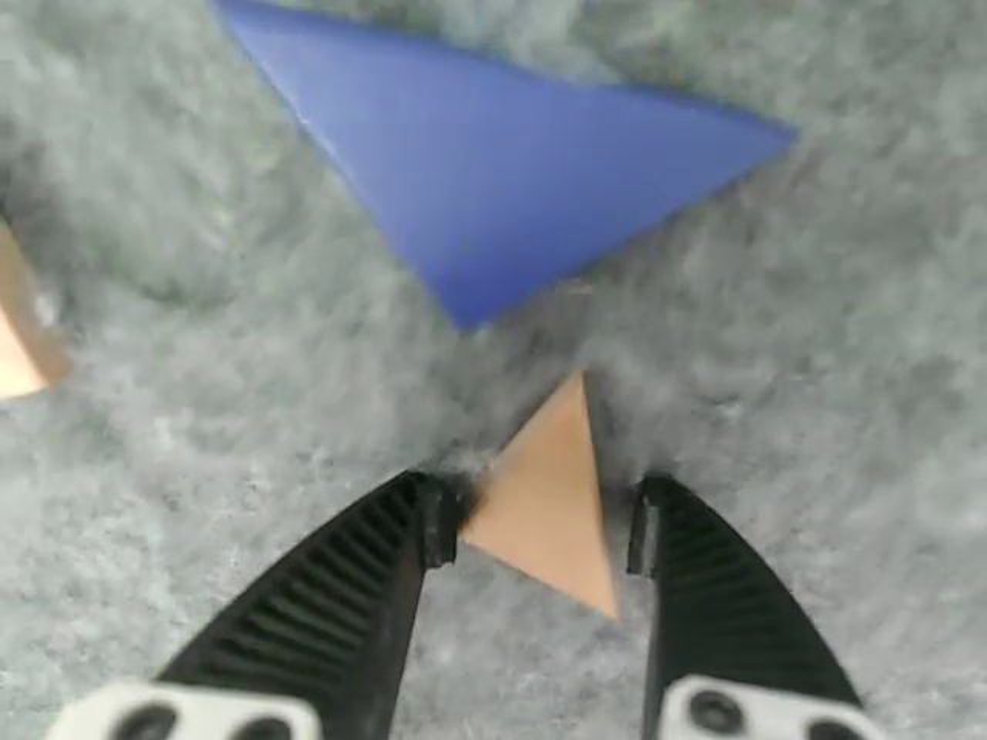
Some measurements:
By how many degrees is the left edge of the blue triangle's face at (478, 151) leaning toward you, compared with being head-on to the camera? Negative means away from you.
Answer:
-6
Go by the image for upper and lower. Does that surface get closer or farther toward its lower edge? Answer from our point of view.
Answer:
Farther.
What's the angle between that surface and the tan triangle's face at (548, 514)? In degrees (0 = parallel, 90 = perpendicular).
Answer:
6 degrees.
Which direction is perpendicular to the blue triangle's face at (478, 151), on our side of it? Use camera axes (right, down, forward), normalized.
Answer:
(-0.07, 0.47, -0.88)
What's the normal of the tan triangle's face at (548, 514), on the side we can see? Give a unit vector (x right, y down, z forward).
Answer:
(-0.16, 0.50, -0.85)
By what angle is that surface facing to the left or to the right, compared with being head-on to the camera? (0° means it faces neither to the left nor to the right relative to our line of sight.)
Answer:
Left by 8 degrees.
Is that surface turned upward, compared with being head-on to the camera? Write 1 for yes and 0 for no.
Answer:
0
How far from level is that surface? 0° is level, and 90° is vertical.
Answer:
4 degrees.
